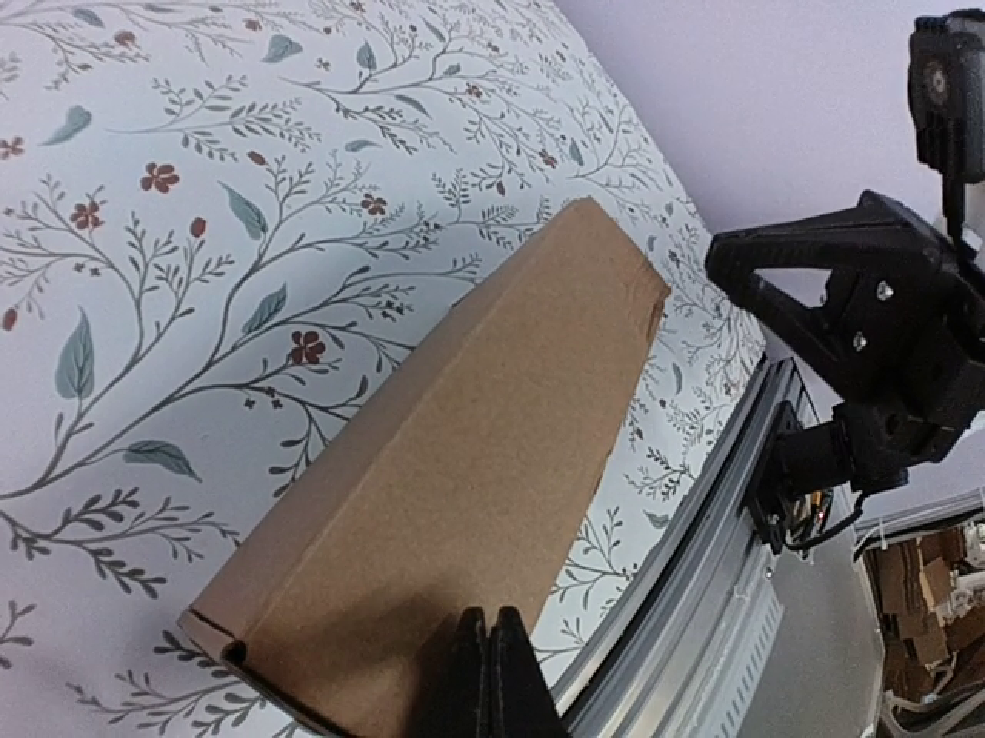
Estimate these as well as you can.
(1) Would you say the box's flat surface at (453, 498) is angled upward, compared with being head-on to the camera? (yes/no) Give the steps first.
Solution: Normal (right, down, forward): (0.57, -0.37, -0.73)
Result: Yes
